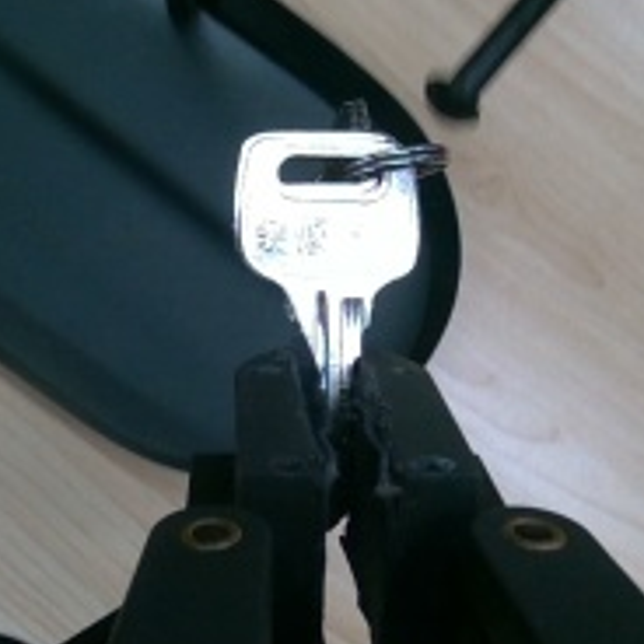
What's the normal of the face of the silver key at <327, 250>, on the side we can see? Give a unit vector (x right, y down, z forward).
(0.16, 0.03, -0.99)
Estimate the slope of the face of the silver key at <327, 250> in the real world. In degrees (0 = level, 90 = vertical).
8 degrees
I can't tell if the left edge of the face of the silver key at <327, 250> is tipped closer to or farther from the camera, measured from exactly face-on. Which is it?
closer to the camera
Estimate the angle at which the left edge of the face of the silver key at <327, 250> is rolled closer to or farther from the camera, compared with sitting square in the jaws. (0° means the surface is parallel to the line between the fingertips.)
4 degrees closer to the camera
